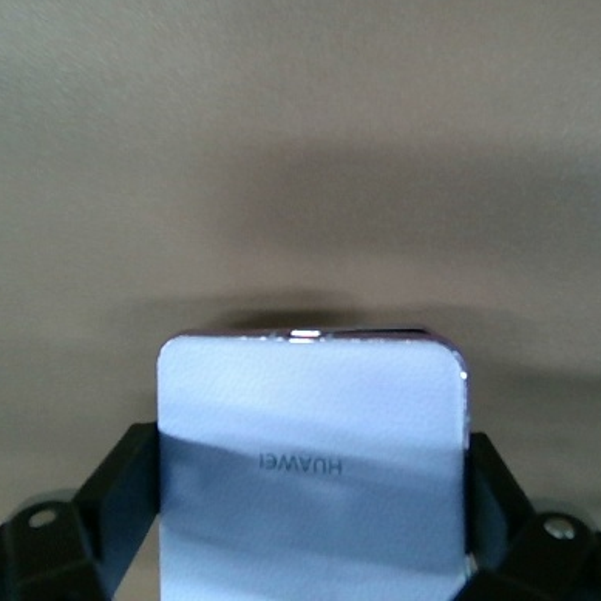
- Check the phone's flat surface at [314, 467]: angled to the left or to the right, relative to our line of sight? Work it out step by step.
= Normal (right, down, forward): (-0.24, 0.09, -0.97)
Result: to the left
